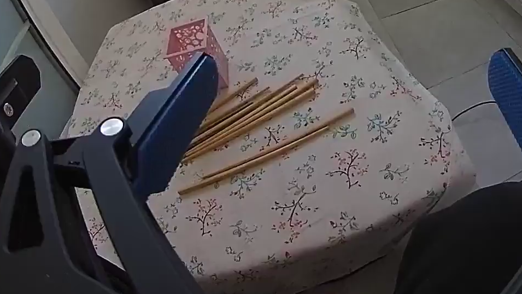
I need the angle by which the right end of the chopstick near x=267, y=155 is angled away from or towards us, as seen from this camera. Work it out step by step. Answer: Ends: right x=353, y=110; left x=178, y=191
Axis, left to right (right, down, forward): (0.89, -0.45, -0.08)
Result: towards by 5 degrees
